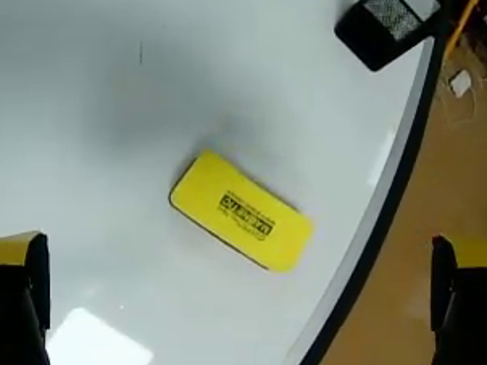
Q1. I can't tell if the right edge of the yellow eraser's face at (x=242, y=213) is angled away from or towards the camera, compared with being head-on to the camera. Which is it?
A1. Away.

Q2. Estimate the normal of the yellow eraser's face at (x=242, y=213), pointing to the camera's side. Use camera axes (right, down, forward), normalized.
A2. (0.32, -0.13, -0.94)

